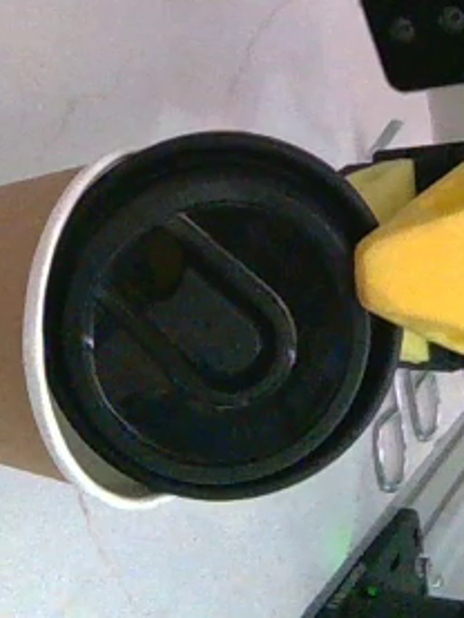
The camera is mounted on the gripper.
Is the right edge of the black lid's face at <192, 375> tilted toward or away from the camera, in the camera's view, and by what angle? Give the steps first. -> Normal (right, down, forward): x=0.11, y=0.00, z=-0.99
Result: 4 degrees away
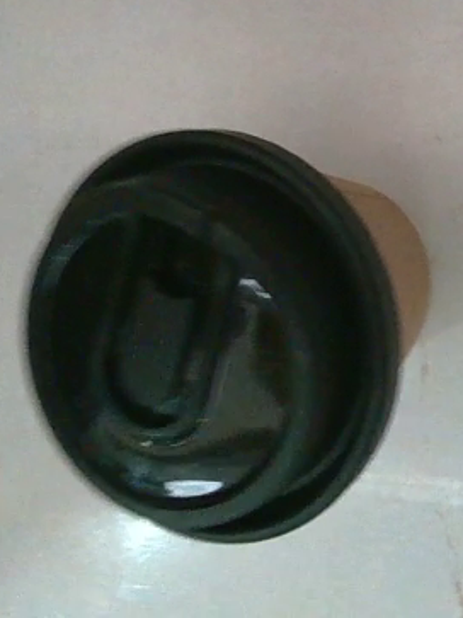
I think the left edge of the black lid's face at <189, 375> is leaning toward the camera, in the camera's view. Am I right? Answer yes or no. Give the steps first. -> Normal (right, down, forward): x=-0.44, y=0.22, z=-0.87
Result: no
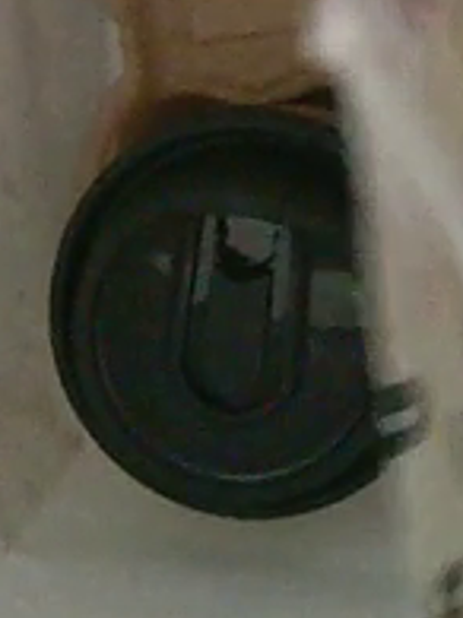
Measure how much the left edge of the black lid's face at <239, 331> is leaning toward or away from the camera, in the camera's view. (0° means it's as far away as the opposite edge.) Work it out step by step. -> Normal (right, down, forward): x=-0.12, y=0.39, z=-0.91
Result: 7 degrees away
